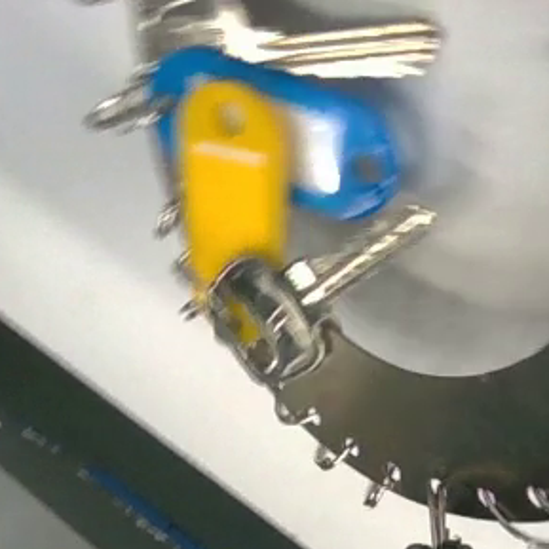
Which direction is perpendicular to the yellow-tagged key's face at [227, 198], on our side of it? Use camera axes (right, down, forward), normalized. x=-0.50, y=0.34, z=-0.80
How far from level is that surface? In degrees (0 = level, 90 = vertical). 17 deg.
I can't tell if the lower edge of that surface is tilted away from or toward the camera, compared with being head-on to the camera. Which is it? Away.
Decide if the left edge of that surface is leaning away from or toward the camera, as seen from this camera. Away.
